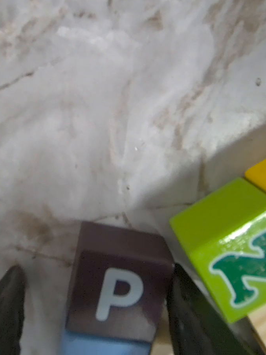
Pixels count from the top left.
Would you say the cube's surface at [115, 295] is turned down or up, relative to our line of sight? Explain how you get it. Normal (right, down, forward): [0.16, 0.33, -0.93]
Result: Down
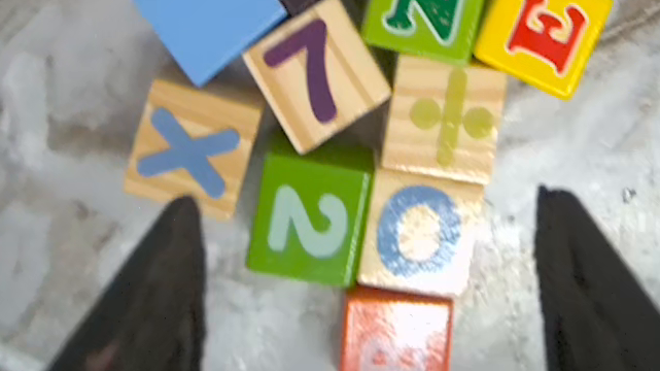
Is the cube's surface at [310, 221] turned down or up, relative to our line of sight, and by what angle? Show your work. Normal (right, down, forward): [0.00, 0.42, -0.91]
Result: Down by 27 degrees
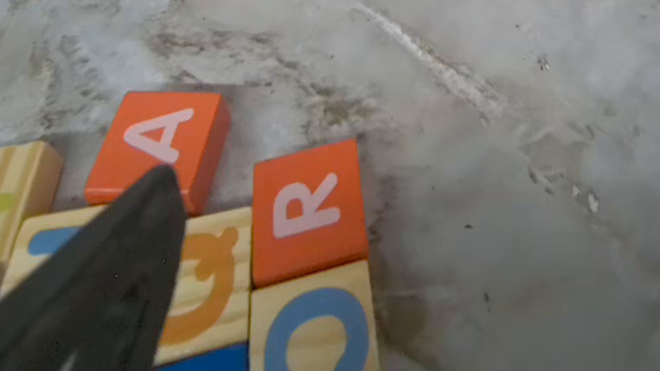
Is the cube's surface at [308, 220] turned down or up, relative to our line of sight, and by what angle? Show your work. Normal (right, down, forward): [-0.14, -0.36, -0.92]
Result: Up by 19 degrees
